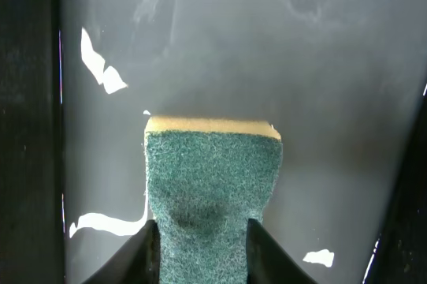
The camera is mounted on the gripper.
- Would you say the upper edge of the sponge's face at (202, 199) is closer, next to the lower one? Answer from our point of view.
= yes
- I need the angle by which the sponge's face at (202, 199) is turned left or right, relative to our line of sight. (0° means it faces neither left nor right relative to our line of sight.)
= 1 degree right
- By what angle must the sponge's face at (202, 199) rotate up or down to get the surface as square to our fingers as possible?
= turn it 11 degrees down
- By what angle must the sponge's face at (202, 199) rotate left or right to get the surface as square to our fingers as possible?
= turn it 1 degree left
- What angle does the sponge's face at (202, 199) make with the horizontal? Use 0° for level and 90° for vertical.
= 1 degree
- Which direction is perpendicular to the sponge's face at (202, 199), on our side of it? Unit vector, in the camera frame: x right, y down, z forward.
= x=0.05, y=0.25, z=-0.97
